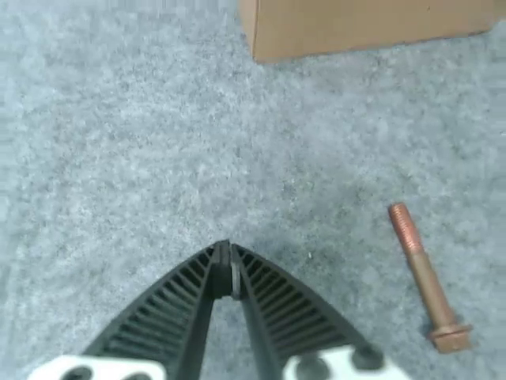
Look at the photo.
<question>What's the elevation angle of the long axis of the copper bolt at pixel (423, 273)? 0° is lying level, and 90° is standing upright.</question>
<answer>6 deg</answer>
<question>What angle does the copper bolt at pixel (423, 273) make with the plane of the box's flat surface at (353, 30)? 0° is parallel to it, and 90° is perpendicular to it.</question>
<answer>83 deg</answer>
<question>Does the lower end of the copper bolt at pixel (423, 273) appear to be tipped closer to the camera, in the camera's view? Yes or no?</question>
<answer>yes</answer>
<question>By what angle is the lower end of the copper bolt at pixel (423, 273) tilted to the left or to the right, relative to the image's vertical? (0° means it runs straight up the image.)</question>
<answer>22 deg to the right</answer>
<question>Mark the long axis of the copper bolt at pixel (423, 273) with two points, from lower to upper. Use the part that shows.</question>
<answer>(454, 351) and (395, 204)</answer>
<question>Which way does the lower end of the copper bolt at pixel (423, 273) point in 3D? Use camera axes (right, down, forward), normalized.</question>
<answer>[0.15, 0.85, -0.51]</answer>
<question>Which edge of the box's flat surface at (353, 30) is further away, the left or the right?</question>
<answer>the right edge</answer>
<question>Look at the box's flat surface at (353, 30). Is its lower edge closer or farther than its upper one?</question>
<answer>farther</answer>
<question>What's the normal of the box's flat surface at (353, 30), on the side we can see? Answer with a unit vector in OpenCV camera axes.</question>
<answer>[0.23, 0.88, -0.41]</answer>
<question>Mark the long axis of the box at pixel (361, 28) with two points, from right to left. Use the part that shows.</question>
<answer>(502, 20) and (241, 37)</answer>
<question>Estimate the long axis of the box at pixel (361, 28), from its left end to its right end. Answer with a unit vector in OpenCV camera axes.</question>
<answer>[0.97, -0.16, 0.21]</answer>
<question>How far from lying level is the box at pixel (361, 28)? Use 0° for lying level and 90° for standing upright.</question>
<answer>3 deg</answer>
